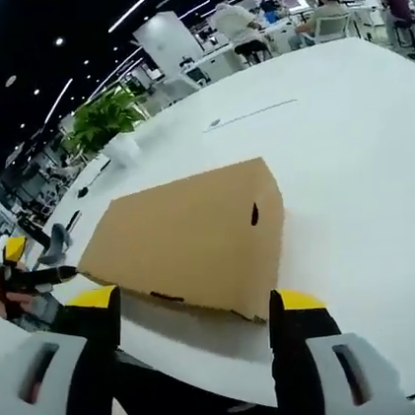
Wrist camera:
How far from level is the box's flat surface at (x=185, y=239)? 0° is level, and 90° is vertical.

1°

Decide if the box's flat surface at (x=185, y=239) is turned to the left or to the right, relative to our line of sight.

Left

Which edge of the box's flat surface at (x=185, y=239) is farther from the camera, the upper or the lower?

Upper

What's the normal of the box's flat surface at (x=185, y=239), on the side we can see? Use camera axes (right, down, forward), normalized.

x=-0.51, y=-0.60, z=-0.62

